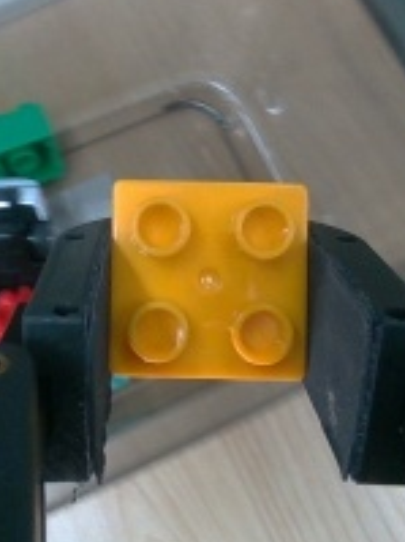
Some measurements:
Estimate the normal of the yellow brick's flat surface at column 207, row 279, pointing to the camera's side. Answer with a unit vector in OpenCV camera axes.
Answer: [0.05, -0.03, -1.00]
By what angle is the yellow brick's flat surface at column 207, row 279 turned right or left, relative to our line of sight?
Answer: 3° right
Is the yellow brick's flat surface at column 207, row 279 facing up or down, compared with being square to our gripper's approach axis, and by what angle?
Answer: 22° up
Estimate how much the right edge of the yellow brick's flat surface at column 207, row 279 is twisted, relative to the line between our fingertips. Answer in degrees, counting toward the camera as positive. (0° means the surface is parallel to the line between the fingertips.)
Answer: 3
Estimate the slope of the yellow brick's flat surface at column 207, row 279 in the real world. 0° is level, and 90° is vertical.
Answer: 11°
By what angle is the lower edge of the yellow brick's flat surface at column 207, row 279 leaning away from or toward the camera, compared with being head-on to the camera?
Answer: 1° toward
